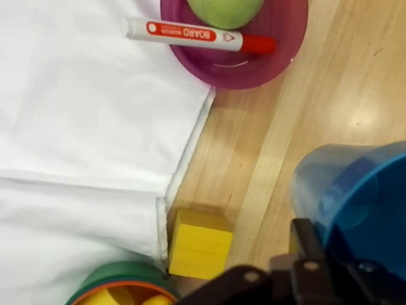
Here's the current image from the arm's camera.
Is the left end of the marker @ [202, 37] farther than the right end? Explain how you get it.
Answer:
Ends: left [125, 27]; right [275, 47]
Axis, right to left (right, down, forward): x=-0.86, y=0.05, z=-0.51
Result: no
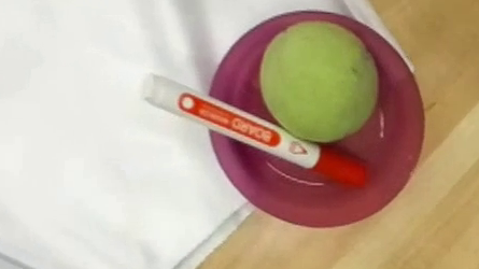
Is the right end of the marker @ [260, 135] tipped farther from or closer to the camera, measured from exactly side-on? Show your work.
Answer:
Ends: right [366, 180]; left [143, 84]
Axis, left to right (right, down, forward): x=0.84, y=0.33, z=0.43
Result: farther
